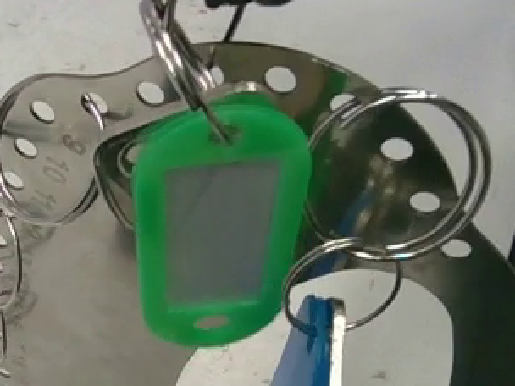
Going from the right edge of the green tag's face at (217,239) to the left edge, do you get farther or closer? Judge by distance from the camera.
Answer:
Closer.
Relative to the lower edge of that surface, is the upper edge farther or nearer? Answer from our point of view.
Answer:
Nearer.
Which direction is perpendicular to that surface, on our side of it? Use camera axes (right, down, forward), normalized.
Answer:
x=0.26, y=0.43, z=-0.87
